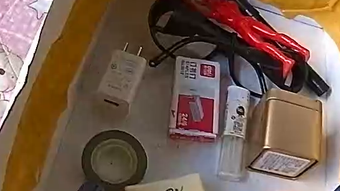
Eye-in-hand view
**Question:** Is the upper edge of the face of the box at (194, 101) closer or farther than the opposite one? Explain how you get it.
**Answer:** Normal (right, down, forward): [0.12, -0.50, -0.86]
Result: farther

